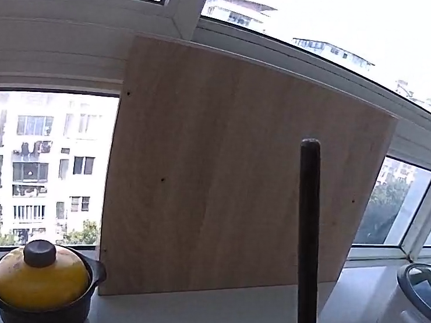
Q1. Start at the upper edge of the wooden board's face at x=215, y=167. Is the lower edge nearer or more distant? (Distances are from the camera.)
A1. more distant

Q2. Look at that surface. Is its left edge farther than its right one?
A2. no

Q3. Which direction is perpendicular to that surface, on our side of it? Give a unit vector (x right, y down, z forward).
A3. x=0.36, y=0.27, z=-0.89

